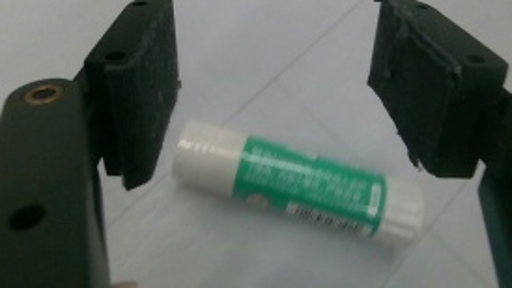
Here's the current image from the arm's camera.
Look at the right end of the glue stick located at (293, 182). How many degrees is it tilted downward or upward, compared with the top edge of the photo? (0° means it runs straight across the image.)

Down by 17°

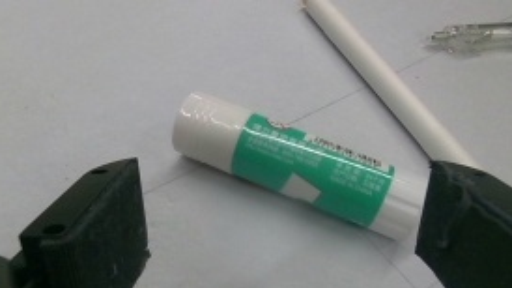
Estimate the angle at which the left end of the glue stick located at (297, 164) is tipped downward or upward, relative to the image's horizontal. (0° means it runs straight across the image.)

Up by 22°

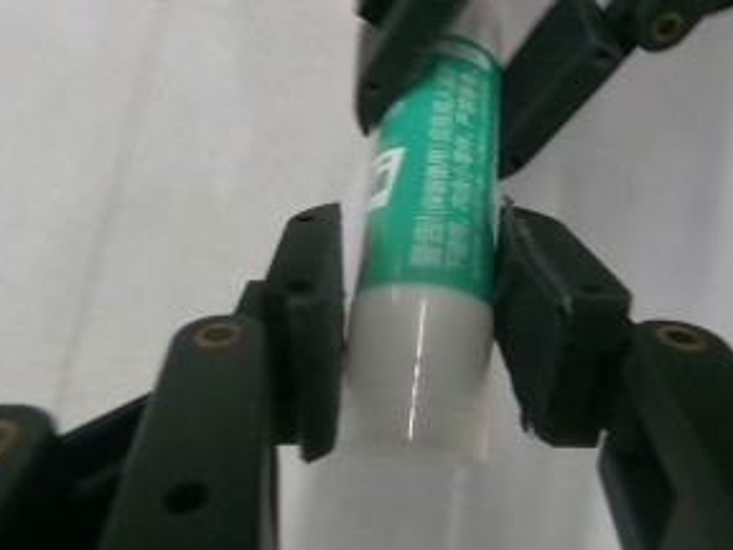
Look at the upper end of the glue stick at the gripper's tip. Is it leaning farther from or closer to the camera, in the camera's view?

Farther

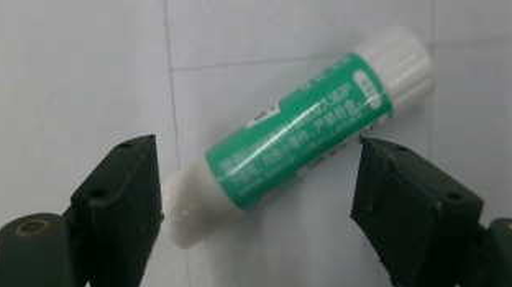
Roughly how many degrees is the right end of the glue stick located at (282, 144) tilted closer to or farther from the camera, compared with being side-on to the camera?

0°

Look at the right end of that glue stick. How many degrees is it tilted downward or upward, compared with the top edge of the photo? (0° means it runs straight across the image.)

Up by 34°

